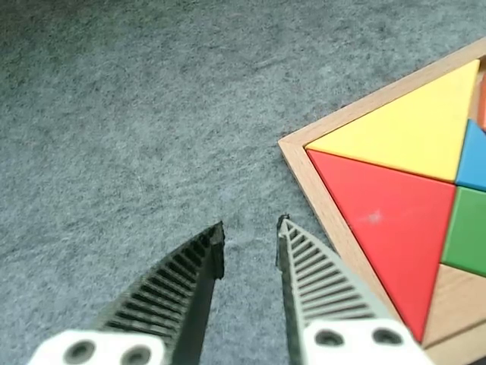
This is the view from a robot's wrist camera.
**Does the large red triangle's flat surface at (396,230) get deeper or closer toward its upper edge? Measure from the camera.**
deeper

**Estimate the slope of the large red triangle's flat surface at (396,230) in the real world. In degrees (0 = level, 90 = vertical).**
2°

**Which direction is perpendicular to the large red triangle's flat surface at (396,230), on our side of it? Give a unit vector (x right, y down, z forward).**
x=-0.26, y=-0.36, z=-0.90

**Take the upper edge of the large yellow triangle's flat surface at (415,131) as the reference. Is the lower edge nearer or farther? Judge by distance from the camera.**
nearer

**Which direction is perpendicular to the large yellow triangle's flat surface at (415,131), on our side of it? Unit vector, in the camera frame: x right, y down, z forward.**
x=-0.25, y=-0.38, z=-0.89

